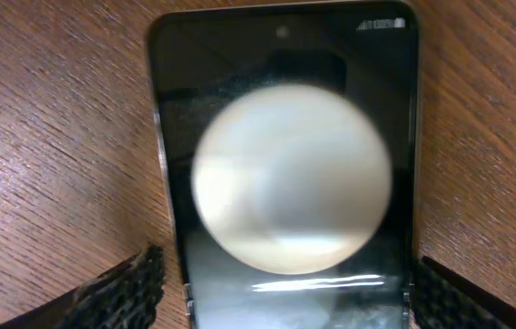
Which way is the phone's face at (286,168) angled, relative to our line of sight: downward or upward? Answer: Down.
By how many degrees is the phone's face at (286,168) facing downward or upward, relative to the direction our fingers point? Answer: Up by 16°.
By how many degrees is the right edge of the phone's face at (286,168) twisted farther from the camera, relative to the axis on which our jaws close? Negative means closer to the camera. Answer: -1
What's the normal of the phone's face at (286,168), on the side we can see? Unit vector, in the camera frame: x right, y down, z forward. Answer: (-0.12, 0.18, -0.98)
